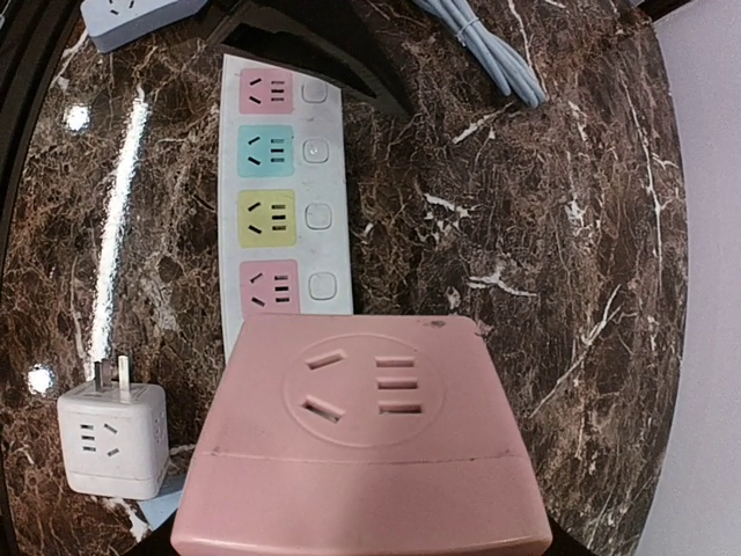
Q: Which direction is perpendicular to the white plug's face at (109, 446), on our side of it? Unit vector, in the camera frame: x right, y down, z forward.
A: [0.31, -0.04, -0.95]
